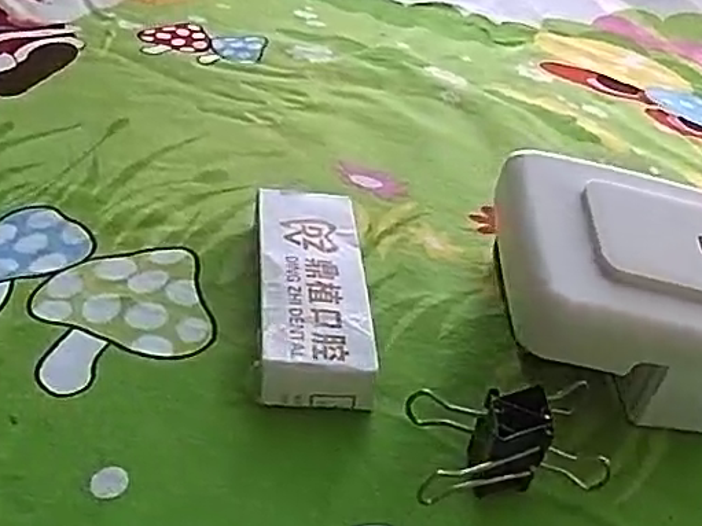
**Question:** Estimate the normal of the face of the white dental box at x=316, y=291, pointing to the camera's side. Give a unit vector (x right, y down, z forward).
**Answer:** [0.15, -0.78, -0.61]

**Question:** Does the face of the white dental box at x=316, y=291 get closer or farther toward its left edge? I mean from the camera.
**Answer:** closer

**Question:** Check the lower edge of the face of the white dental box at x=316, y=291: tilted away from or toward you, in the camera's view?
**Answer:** toward

